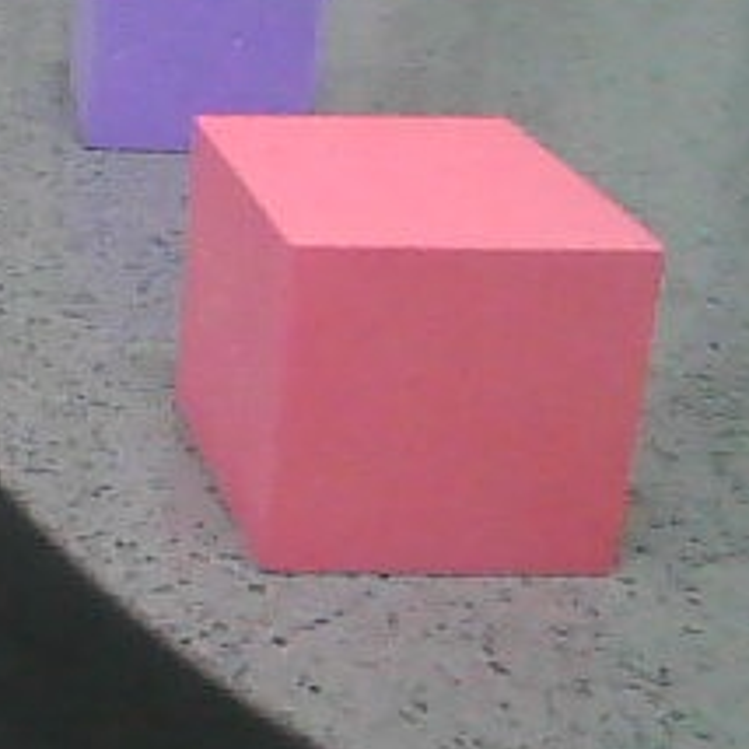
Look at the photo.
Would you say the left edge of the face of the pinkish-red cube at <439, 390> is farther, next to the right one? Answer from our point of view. Nope
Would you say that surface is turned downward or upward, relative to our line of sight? Down
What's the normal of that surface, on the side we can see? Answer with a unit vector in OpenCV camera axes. x=0.28, y=0.48, z=-0.83
